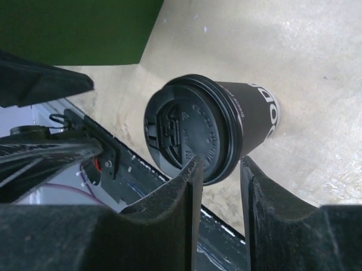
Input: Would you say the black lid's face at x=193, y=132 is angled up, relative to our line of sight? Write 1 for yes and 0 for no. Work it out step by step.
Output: Normal (right, down, forward): x=-0.72, y=0.24, z=-0.66
Result: 0
